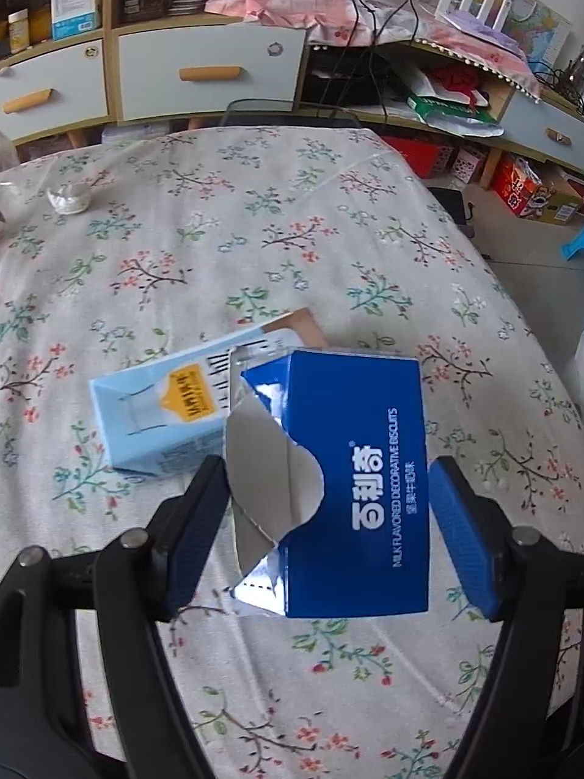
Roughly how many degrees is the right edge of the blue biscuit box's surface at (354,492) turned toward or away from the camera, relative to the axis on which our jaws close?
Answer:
Away by 7°
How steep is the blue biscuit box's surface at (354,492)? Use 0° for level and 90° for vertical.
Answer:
5°
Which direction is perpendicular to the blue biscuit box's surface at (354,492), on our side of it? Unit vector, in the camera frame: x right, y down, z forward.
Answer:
x=0.05, y=-0.38, z=-0.92
